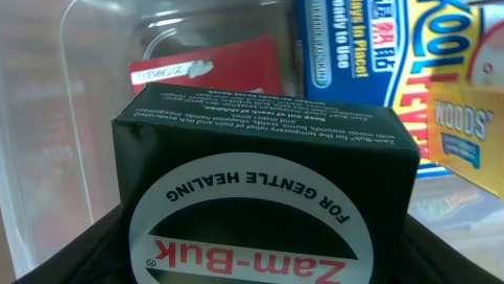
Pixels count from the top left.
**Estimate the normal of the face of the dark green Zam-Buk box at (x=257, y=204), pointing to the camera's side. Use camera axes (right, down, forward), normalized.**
x=-0.04, y=0.41, z=-0.91

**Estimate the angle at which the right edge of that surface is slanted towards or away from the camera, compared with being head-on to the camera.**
towards by 2 deg

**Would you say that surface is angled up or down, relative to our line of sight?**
down

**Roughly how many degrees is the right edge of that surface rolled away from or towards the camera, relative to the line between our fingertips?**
towards by 3 deg

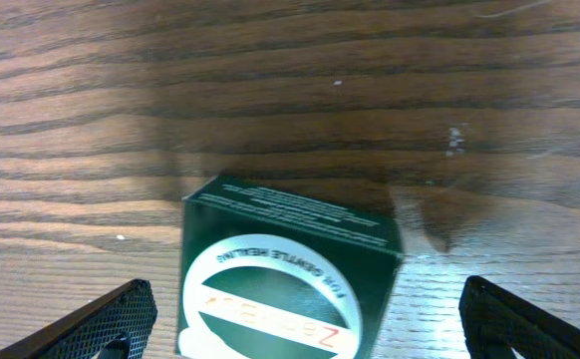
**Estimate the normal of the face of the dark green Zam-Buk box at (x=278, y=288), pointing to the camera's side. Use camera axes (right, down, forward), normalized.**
x=-0.21, y=0.25, z=-0.95

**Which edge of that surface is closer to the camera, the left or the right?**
right

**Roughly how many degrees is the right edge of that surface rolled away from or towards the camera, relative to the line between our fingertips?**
towards by 10 deg

